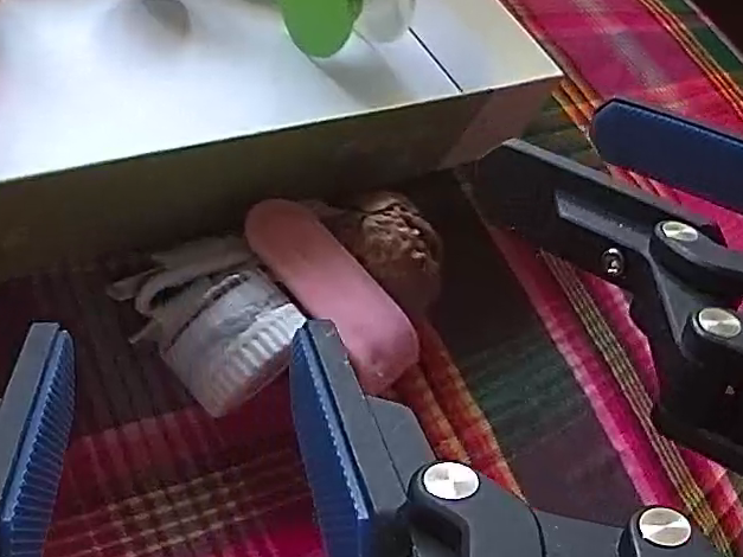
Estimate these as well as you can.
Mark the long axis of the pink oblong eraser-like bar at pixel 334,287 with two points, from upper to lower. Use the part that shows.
257,203 and 410,371

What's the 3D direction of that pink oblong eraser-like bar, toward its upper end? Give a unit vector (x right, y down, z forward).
(-0.68, -0.73, 0.10)

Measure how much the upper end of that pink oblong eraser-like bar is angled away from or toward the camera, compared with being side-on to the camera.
away by 7°

